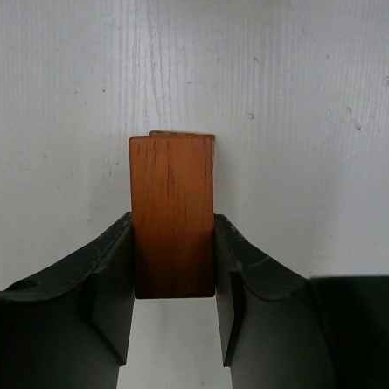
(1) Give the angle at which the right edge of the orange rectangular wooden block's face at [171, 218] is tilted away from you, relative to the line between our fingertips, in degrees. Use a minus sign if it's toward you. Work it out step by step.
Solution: Normal (right, down, forward): [-0.03, 0.14, -0.99]
Line between the fingertips: [1.00, -0.01, 0.02]
Result: -2
